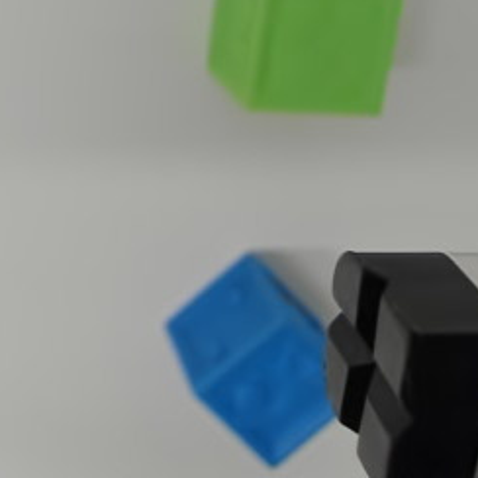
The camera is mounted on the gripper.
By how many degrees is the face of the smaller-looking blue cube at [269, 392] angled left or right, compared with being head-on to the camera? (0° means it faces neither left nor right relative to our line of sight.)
right by 20 degrees
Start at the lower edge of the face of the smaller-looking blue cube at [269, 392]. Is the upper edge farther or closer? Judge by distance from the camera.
closer
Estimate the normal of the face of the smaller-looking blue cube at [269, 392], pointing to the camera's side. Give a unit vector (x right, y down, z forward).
(0.27, 0.43, -0.86)
